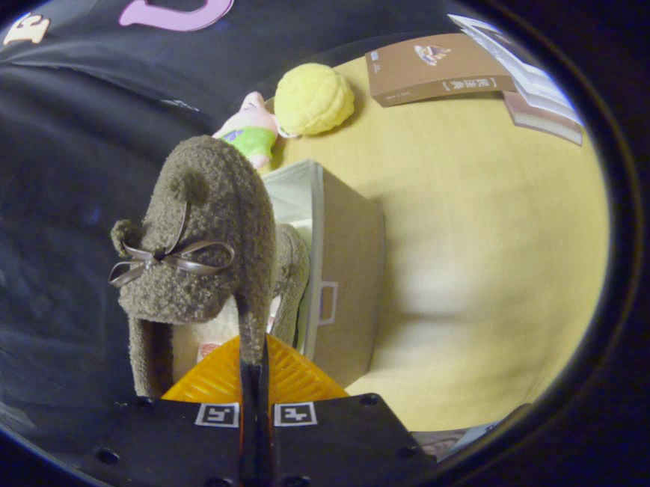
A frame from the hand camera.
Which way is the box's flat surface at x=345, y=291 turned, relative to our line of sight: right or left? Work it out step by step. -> Normal (right, down, forward): [0.87, -0.07, -0.49]
Result: right
